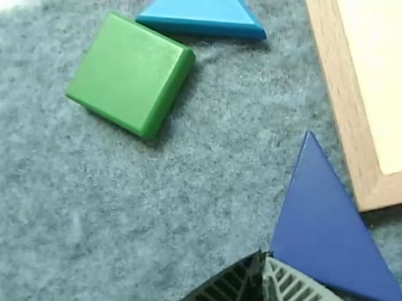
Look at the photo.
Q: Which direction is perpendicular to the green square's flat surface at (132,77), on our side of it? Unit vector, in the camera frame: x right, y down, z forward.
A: (-0.32, -0.18, -0.93)
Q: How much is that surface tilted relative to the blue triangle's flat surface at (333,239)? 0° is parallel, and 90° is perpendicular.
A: 3°
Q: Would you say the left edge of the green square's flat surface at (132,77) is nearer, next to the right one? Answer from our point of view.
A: no
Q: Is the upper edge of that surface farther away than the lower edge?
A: yes
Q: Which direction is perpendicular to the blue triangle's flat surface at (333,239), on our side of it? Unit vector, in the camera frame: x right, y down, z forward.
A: (-0.34, -0.22, -0.91)
